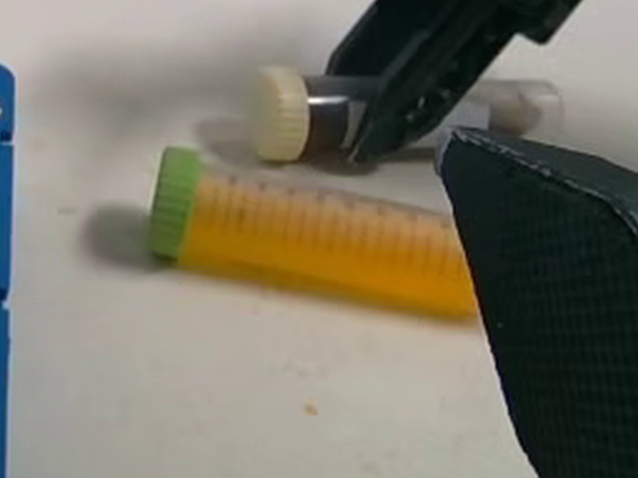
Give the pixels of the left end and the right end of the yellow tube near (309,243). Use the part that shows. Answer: (150,209) and (483,279)
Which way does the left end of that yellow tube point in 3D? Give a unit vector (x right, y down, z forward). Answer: x=-0.97, y=-0.19, z=-0.18
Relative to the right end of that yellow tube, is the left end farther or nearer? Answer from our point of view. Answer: Nearer.
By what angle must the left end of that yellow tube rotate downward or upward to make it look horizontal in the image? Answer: Turn it 12° down.
